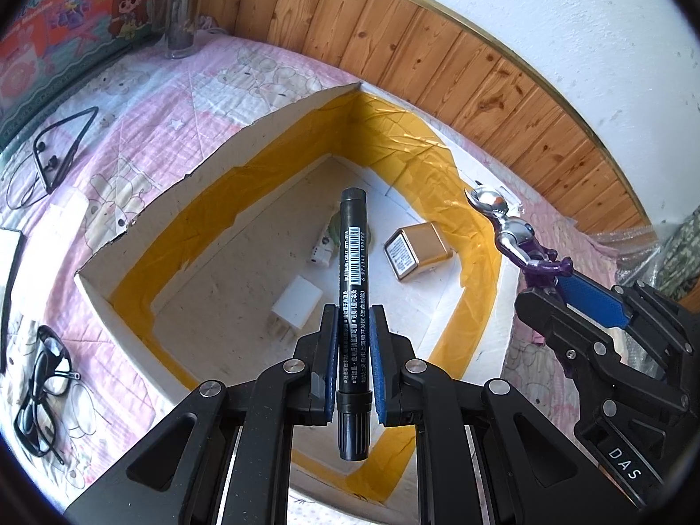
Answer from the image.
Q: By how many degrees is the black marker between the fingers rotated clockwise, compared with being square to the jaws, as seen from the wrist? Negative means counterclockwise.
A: 0
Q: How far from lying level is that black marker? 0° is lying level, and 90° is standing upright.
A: 7°
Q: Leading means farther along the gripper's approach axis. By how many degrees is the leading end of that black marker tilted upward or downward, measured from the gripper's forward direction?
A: 52° upward
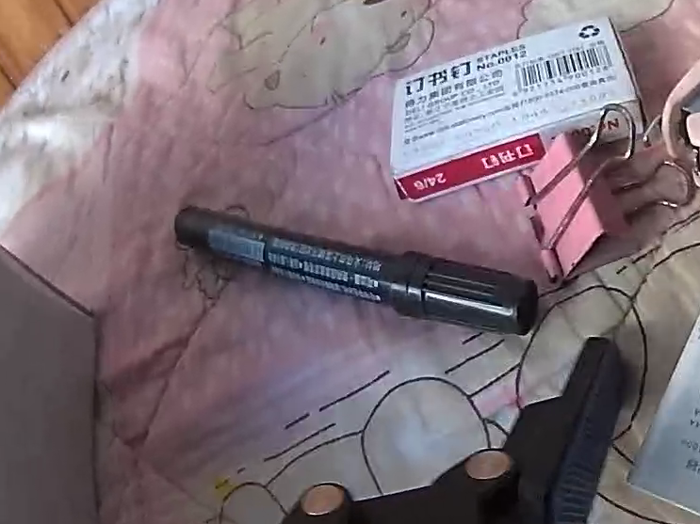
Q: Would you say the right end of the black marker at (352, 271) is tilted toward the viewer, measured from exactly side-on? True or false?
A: true
